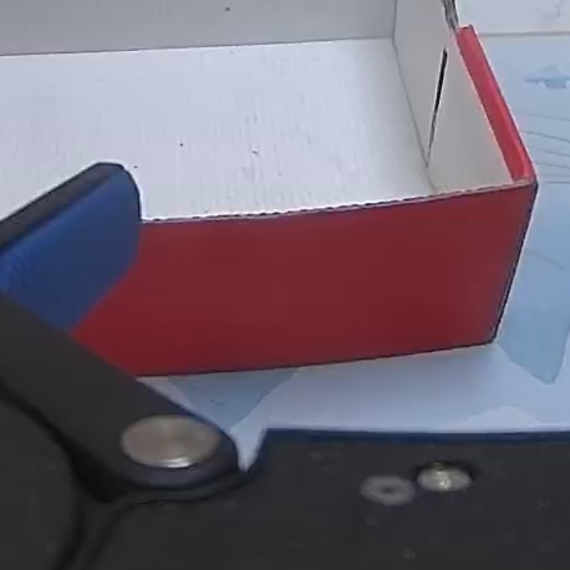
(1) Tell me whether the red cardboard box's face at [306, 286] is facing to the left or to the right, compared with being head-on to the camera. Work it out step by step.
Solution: Normal (right, down, forward): [0.12, 0.83, -0.54]
Result: Right.
